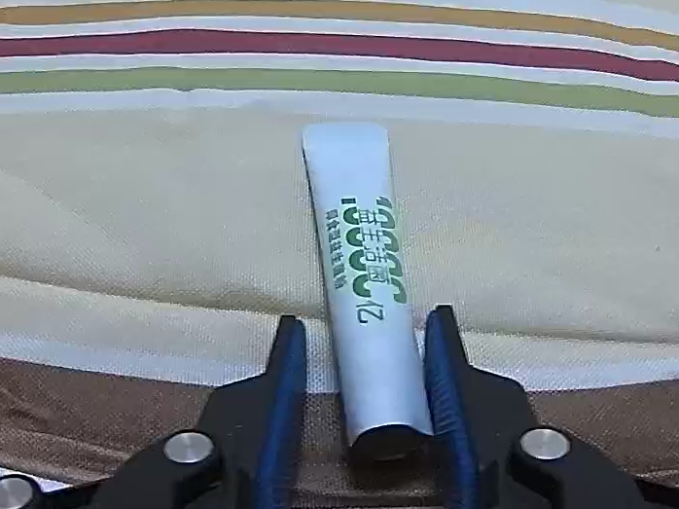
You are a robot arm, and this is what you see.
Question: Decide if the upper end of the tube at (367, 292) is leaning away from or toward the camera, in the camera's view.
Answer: Away from the camera.

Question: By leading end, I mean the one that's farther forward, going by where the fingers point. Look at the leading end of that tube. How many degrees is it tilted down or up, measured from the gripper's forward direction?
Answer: 31 deg up.

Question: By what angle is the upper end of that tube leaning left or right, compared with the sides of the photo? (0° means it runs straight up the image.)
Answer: 8 deg left.

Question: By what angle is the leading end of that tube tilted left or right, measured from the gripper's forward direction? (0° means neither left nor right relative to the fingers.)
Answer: 7 deg left.

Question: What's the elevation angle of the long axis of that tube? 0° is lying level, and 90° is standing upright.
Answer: 5 deg.

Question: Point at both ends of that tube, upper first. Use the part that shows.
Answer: (344, 120) and (391, 463)

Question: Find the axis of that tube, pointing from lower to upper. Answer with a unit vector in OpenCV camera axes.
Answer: [-0.09, -0.79, 0.60]

